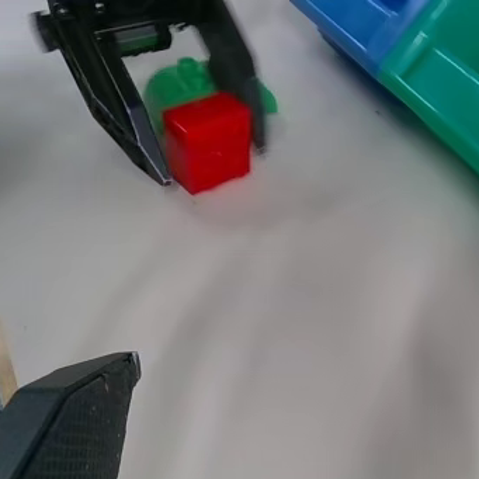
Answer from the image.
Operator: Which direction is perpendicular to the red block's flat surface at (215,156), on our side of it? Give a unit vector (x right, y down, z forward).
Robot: [0.49, 0.55, -0.67]
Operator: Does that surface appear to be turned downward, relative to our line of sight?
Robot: yep
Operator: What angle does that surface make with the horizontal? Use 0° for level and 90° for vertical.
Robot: 89 deg
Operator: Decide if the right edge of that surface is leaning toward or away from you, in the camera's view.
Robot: away
